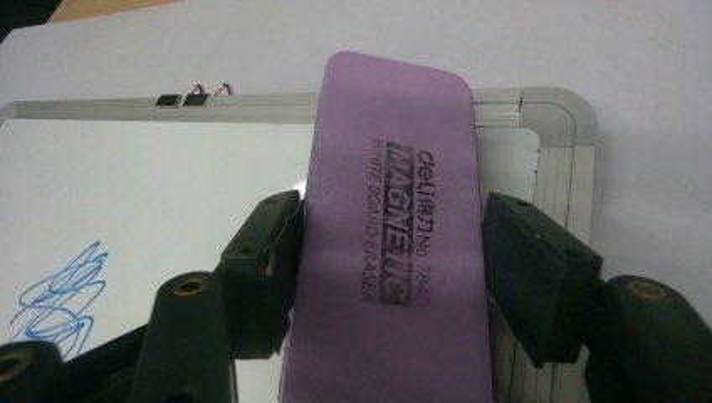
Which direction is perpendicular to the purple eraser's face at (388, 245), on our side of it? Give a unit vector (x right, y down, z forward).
x=0.07, y=-0.39, z=-0.92
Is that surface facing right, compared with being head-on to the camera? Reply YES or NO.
YES
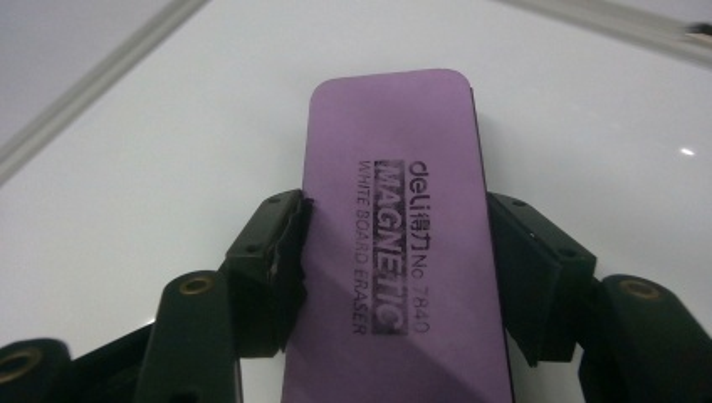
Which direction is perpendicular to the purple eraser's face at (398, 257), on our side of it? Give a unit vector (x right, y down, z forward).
x=-0.15, y=-0.34, z=-0.93
